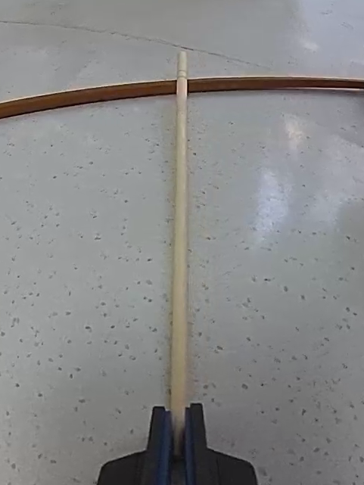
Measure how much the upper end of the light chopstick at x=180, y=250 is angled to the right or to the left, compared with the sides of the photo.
1° right

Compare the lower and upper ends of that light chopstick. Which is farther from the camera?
upper

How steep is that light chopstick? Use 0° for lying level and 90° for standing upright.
1°

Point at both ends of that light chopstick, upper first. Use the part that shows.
x=182, y=51 and x=178, y=451

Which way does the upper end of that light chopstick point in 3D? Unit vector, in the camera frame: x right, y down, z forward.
x=0.01, y=-0.78, z=0.62

